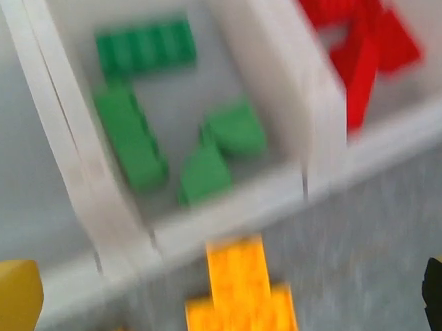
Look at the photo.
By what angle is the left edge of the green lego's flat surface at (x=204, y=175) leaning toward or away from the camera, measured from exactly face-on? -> toward the camera by 4 deg
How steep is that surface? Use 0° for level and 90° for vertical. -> 1 deg
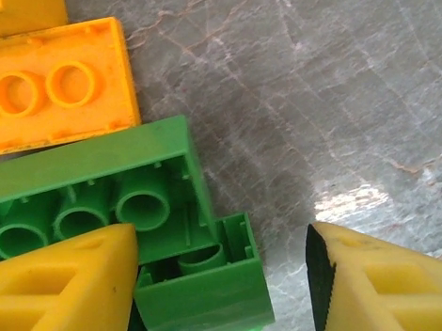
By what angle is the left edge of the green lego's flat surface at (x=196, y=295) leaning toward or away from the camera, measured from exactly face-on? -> 0 deg
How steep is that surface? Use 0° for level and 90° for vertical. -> 4 deg
